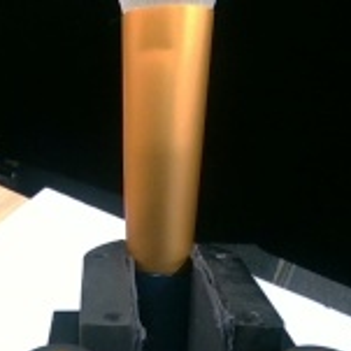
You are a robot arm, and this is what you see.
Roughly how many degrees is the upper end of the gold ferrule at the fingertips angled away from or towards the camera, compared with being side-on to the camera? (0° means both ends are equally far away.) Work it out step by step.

Ends: upper <170, 5>; lower <157, 273>
Axis, lower to upper (right, down, forward): x=0.05, y=-0.96, z=-0.26
Result: 13° towards the camera.

